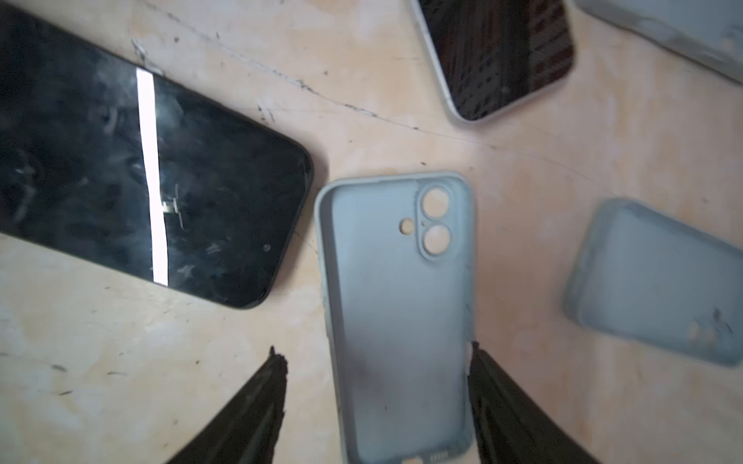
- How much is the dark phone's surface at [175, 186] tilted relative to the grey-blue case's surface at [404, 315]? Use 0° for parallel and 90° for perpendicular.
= 1 degree
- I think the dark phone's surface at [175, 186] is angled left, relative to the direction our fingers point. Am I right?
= no
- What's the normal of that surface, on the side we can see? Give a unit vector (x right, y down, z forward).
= (0.17, 0.14, -0.98)
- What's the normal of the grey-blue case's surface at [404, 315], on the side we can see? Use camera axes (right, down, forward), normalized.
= (0.18, 0.16, -0.97)
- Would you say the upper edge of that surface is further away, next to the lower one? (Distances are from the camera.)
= no
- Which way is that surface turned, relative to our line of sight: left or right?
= right
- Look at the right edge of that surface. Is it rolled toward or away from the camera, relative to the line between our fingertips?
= away
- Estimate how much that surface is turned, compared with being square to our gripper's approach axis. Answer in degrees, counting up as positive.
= 19
